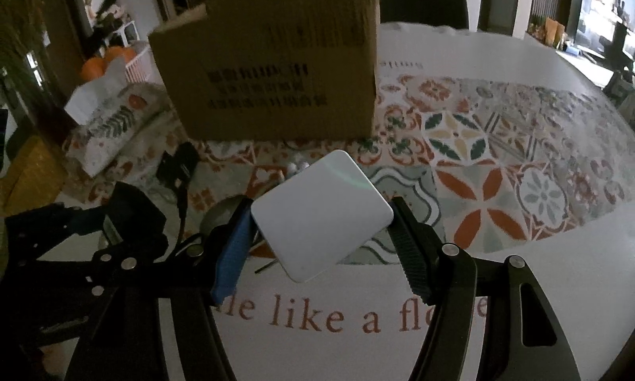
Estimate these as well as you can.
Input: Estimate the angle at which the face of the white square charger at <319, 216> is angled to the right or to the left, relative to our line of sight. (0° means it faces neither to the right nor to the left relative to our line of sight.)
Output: 3 degrees to the left
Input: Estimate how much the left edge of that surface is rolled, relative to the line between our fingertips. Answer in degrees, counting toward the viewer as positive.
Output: -3
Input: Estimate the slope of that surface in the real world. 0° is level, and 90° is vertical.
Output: 13 degrees
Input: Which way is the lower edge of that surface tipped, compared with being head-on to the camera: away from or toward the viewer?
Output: Toward the viewer
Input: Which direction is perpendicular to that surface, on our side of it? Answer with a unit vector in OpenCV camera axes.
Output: [-0.05, -0.38, -0.92]
